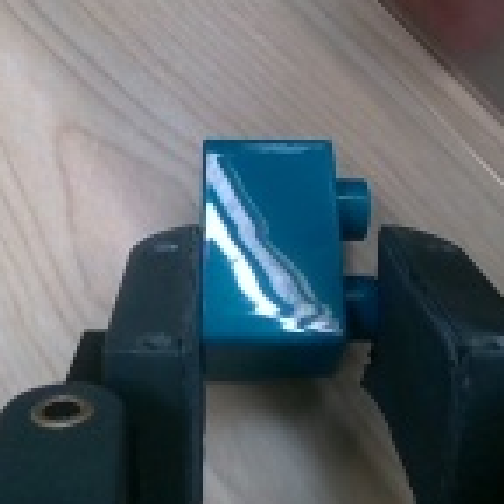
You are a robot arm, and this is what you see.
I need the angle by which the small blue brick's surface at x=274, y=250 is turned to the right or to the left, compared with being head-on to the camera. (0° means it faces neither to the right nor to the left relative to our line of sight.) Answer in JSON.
{"direction": "right", "degrees": 4}
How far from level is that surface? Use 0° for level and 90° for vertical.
2°
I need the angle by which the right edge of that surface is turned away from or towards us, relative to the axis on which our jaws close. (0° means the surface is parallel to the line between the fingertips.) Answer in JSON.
{"direction": "none", "degrees": 0}
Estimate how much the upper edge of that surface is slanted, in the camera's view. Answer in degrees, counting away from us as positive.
28
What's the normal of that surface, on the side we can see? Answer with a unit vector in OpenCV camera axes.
(0.04, -0.46, -0.88)
